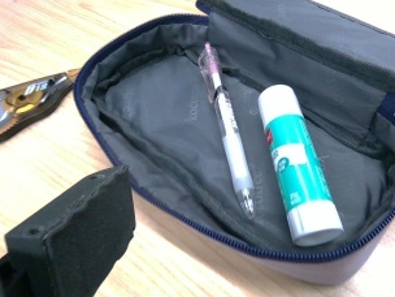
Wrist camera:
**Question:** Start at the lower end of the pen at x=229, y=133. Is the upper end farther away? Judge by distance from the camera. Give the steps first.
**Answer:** Ends: upper x=204, y=44; lower x=252, y=217
Axis, lower to upper (right, down, forward): x=-0.16, y=-0.81, z=0.56
Result: Yep.

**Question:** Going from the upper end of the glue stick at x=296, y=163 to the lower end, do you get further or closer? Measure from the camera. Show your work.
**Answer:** Ends: lower x=321, y=243; upper x=271, y=86
Axis, upper to lower (right, down, forward): x=0.08, y=0.81, z=-0.59
Result: Closer.

